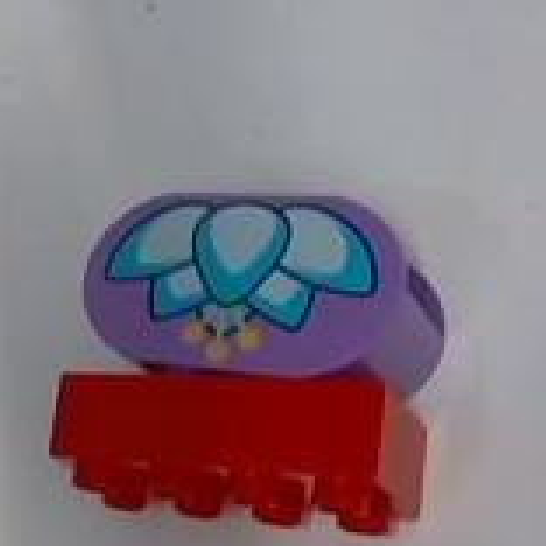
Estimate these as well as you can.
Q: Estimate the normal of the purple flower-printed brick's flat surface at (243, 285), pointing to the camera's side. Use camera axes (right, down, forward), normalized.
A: x=-0.29, y=-0.34, z=-0.89
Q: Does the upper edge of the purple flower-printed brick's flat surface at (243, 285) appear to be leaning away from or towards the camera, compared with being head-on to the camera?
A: away
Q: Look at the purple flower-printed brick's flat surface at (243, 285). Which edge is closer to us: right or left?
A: right
